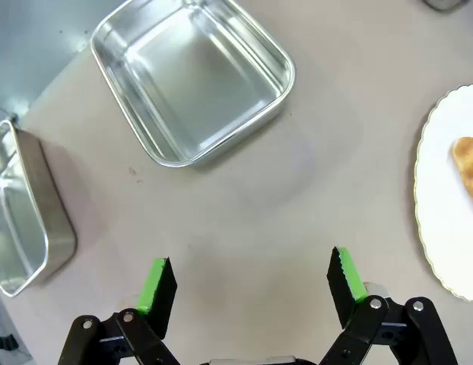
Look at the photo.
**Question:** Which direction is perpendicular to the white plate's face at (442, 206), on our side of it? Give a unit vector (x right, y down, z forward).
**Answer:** [-0.05, -0.10, -0.99]

